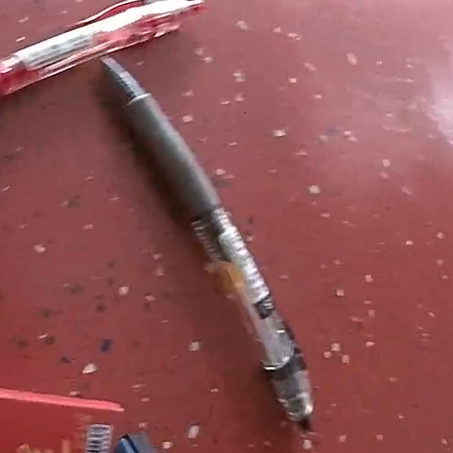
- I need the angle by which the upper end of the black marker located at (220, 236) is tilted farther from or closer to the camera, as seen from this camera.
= Closer by 9 deg
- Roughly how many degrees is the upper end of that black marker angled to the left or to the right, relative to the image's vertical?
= Left by 29 deg
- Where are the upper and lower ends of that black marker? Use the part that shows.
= (100, 59) and (310, 429)
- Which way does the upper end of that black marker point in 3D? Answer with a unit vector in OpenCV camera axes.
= (-0.50, -0.86, -0.11)
